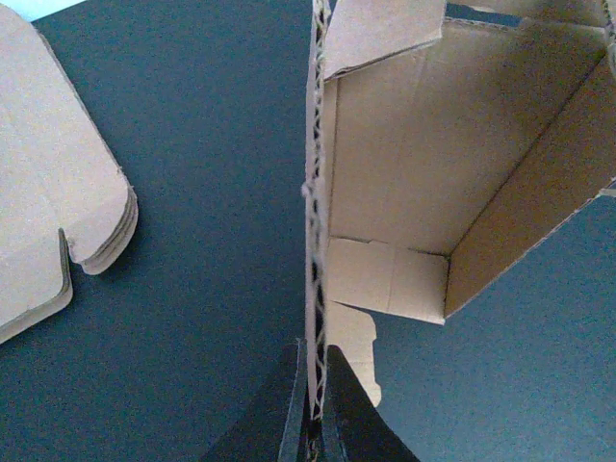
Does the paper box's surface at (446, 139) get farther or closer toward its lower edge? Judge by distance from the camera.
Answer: Farther
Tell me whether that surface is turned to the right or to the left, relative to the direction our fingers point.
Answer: To the left
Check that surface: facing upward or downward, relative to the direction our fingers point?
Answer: Downward
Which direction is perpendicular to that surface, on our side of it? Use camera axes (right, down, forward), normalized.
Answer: x=-0.19, y=0.87, z=-0.46
